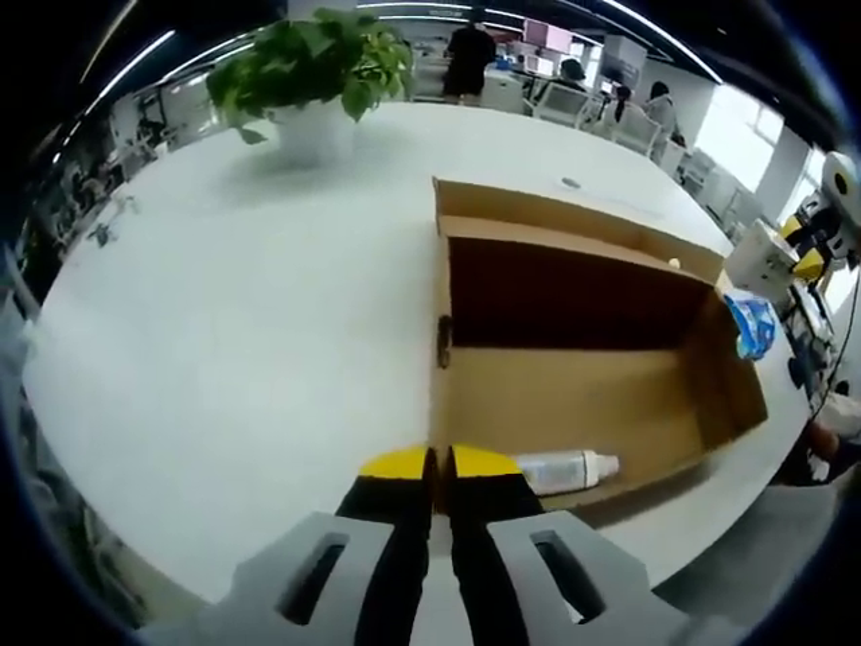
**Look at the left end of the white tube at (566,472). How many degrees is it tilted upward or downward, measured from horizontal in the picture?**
4° down

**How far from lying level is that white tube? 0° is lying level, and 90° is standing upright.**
3°

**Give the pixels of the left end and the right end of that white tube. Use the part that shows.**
(513,473) and (619,466)

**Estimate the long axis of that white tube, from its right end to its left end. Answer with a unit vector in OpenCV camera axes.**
x=-0.99, y=-0.15, z=-0.03

